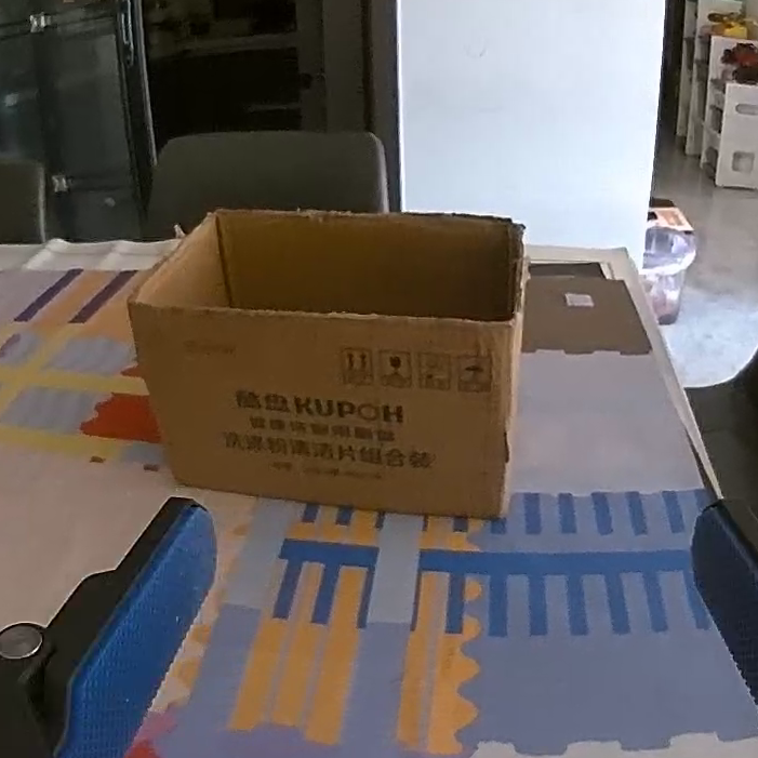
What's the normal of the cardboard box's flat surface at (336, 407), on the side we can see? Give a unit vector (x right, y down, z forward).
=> (-0.20, 0.60, -0.78)
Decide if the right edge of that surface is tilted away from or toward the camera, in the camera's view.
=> Toward the camera.
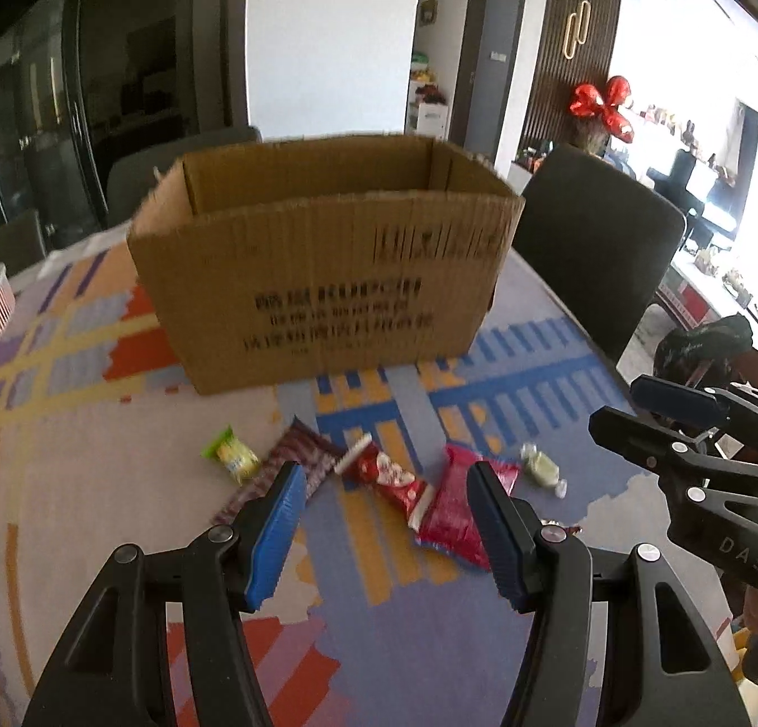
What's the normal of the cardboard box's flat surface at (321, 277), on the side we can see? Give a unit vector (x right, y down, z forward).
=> (0.22, 0.78, -0.58)
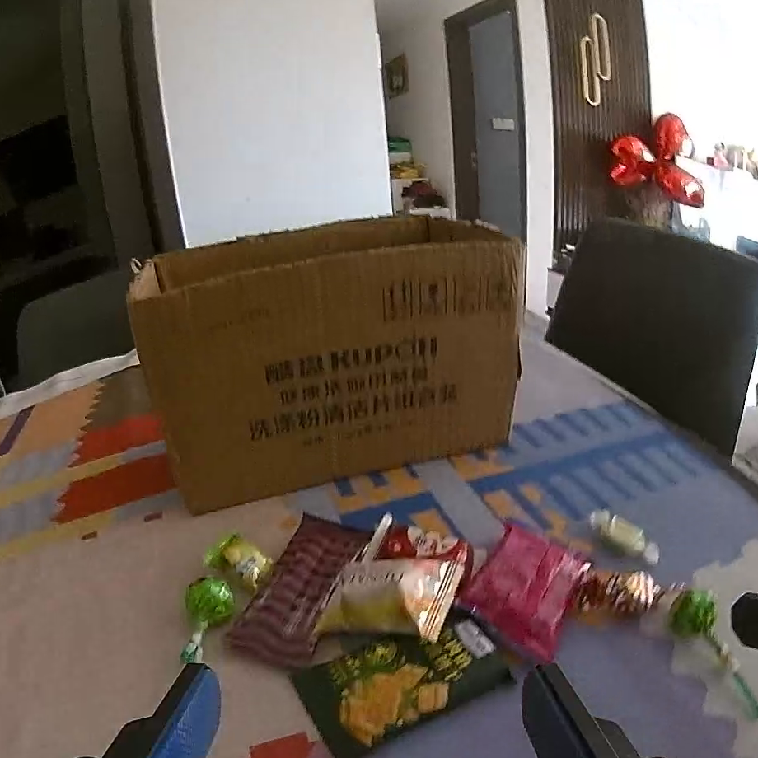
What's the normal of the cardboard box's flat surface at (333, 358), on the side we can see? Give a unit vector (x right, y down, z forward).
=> (0.28, 0.42, -0.86)
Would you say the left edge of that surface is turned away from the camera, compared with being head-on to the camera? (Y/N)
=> N
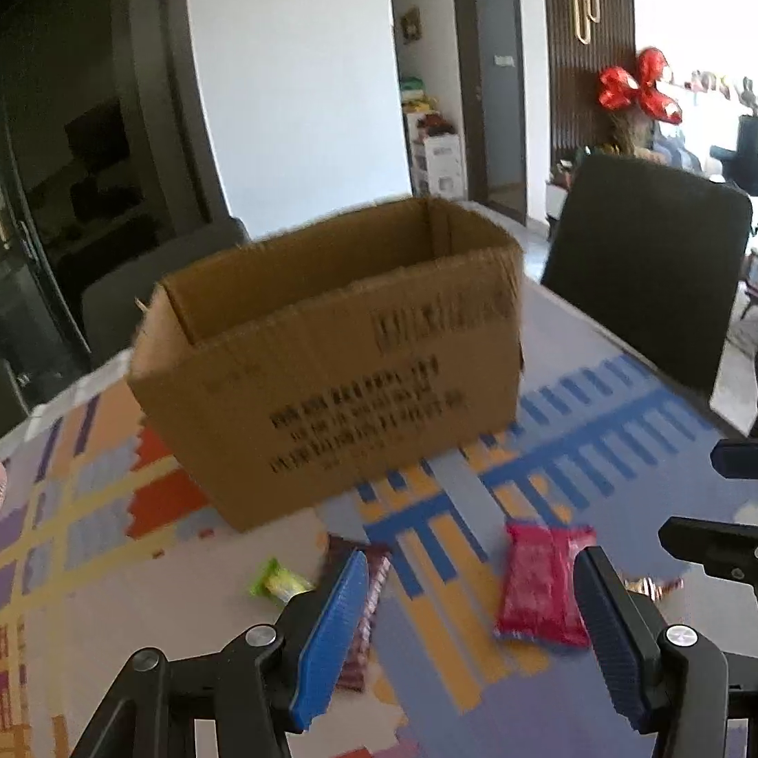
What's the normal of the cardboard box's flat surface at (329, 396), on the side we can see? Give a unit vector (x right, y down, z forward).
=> (0.28, 0.58, -0.76)
